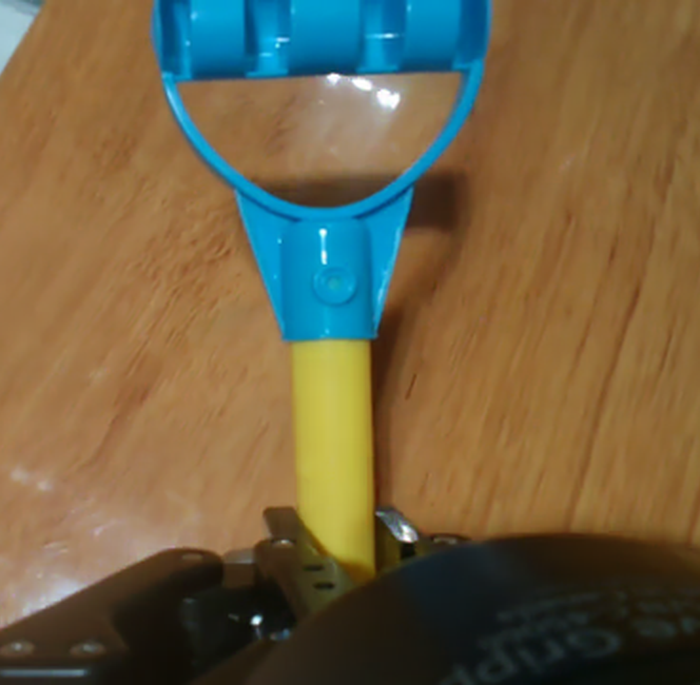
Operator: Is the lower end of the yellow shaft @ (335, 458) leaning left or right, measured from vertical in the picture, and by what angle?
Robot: right by 5°
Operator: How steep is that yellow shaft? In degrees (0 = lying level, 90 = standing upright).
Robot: 15°
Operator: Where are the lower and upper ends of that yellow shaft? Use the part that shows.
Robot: (346, 582) and (325, 340)
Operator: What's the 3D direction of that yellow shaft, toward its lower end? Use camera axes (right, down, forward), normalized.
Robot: x=0.09, y=1.00, z=-0.02
